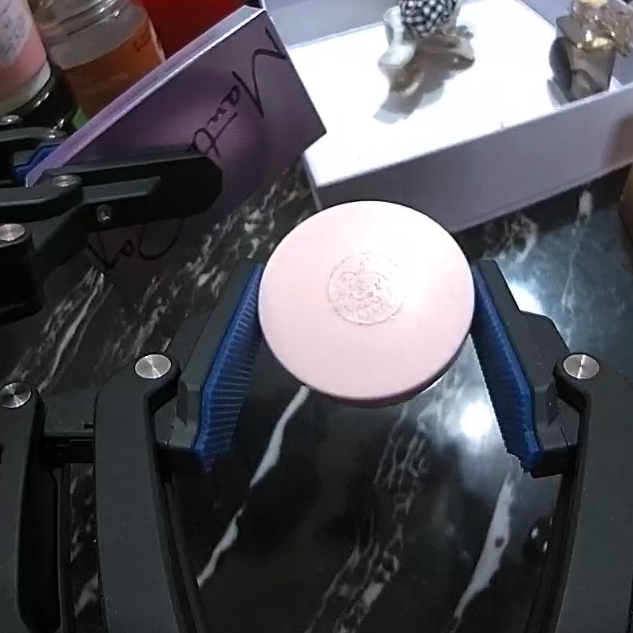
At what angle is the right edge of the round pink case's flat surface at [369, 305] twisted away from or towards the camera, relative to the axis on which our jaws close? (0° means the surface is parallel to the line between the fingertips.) 5° towards the camera
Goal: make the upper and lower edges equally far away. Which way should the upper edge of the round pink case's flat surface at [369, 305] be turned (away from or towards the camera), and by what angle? turn it 19° towards the camera
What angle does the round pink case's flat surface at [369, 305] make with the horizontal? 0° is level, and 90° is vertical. 9°
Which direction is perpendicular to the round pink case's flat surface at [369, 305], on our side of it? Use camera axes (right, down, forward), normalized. [-0.18, -0.31, -0.93]
